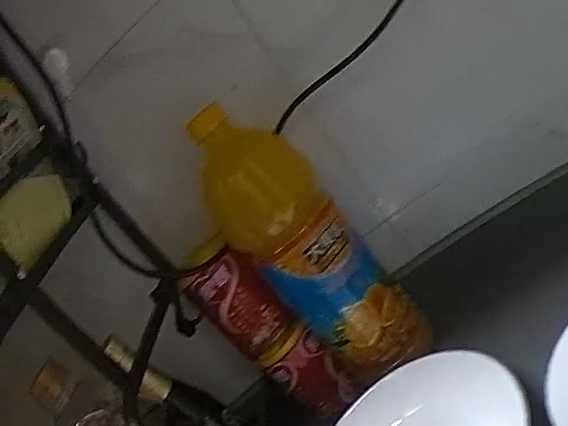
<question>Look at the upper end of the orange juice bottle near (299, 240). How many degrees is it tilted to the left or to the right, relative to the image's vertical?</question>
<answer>to the left by 38°</answer>
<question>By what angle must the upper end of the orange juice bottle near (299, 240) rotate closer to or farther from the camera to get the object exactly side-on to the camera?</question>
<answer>turn it farther from the camera by 12°</answer>
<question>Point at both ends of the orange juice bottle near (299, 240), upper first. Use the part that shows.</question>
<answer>(203, 108) and (406, 370)</answer>
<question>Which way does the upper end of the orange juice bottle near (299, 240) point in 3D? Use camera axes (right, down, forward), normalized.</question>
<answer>(-0.63, -0.77, -0.13)</answer>
